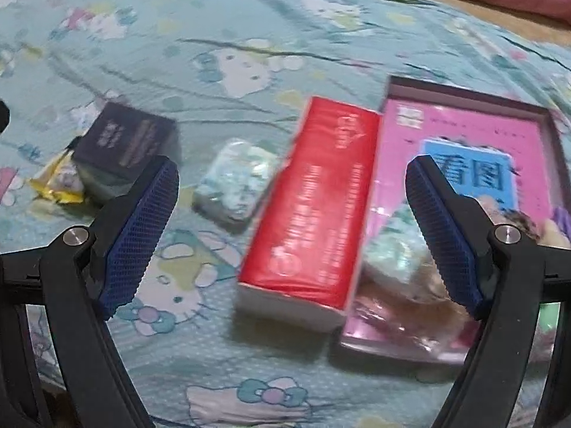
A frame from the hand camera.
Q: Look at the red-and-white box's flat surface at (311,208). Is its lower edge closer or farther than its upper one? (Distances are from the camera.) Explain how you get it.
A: Normal (right, down, forward): x=0.08, y=-0.44, z=-0.90
Result: Closer
